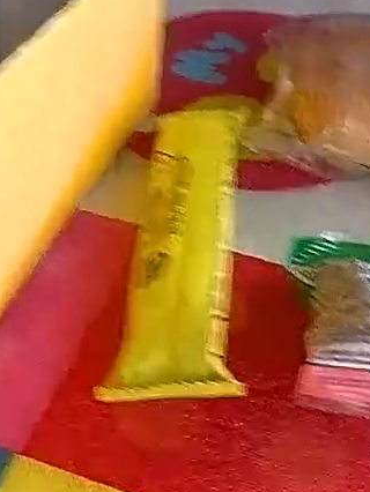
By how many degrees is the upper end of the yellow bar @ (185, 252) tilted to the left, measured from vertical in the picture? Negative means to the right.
-6

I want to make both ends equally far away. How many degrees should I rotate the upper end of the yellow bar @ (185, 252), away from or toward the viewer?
Turn it toward the viewer by 47 degrees.

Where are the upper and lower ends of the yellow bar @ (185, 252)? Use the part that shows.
(201, 92) and (168, 411)

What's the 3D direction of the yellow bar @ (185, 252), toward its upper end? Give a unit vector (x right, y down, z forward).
(0.07, -0.70, 0.71)

